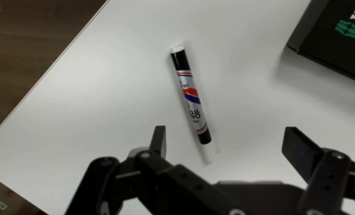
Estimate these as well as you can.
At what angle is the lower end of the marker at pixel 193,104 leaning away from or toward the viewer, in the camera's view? Away by 24 degrees
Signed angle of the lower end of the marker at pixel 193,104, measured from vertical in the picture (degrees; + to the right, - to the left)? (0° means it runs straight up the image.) 17
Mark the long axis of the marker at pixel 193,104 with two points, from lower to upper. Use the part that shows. 211,161 and 176,47
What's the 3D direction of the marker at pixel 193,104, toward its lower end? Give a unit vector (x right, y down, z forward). x=0.30, y=0.88, z=0.37
